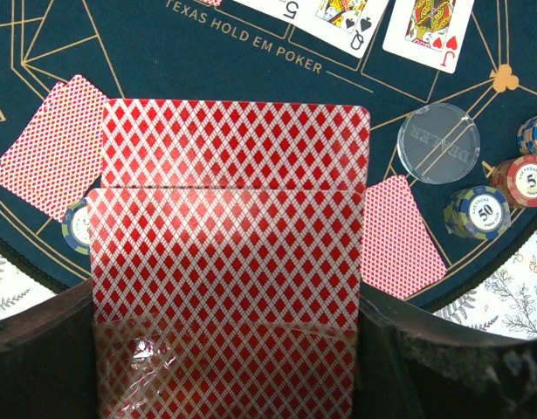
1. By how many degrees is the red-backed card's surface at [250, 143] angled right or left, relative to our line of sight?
right by 2°
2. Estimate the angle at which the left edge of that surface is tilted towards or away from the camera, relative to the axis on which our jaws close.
away by 1°
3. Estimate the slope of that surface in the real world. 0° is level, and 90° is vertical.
5°
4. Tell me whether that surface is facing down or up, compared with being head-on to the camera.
up
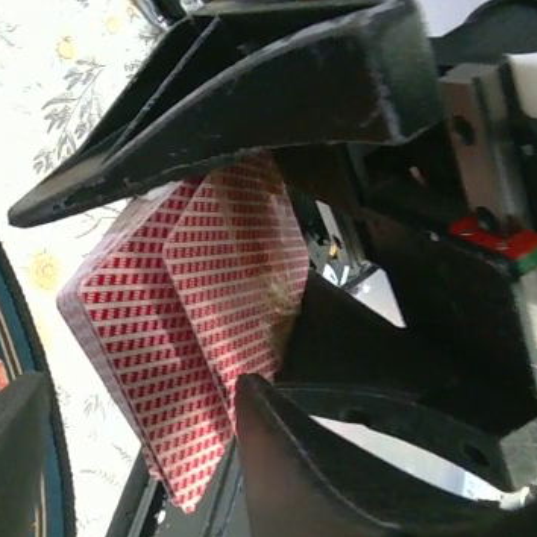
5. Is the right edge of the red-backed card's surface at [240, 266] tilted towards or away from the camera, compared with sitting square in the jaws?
away
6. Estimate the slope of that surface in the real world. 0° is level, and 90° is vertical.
12°
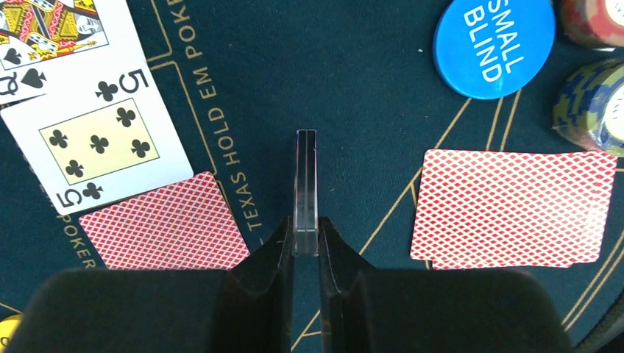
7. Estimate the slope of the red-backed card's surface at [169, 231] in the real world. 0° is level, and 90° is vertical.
0°
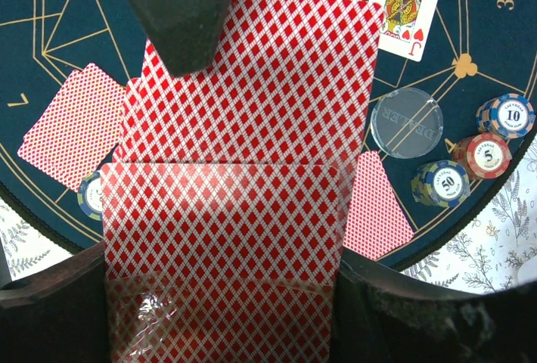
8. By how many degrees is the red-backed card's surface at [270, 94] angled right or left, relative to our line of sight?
right by 4°
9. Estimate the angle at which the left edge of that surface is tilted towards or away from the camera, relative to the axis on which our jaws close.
away by 4°
